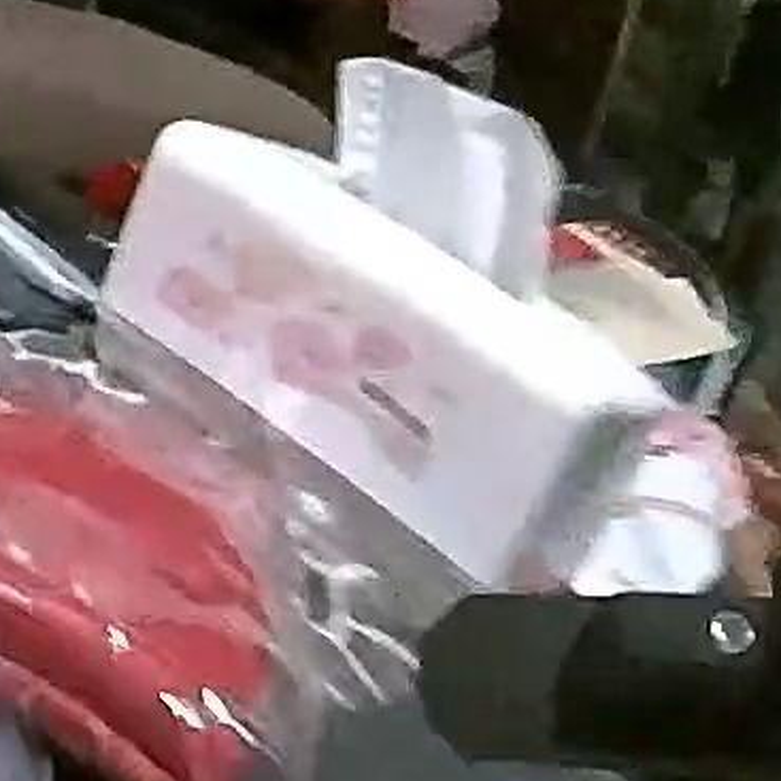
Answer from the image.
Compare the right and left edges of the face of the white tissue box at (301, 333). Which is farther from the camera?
The left edge.
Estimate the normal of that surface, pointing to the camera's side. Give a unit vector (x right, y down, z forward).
(-0.37, -0.02, -0.93)
